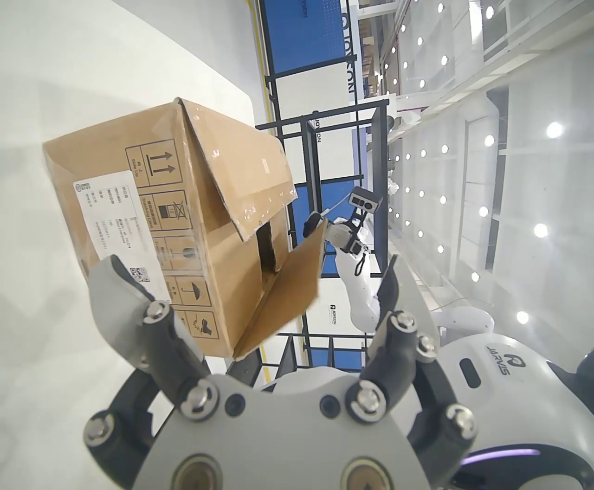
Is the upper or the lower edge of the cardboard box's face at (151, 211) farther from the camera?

lower

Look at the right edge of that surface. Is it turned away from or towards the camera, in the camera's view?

towards

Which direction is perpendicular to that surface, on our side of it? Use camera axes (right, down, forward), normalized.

(-0.12, 0.32, -0.94)

